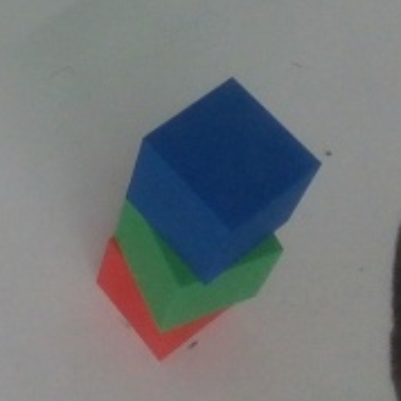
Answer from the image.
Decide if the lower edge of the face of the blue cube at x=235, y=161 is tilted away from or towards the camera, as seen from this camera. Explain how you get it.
Normal (right, down, forward): [0.12, -0.49, -0.86]
Result: Towards.
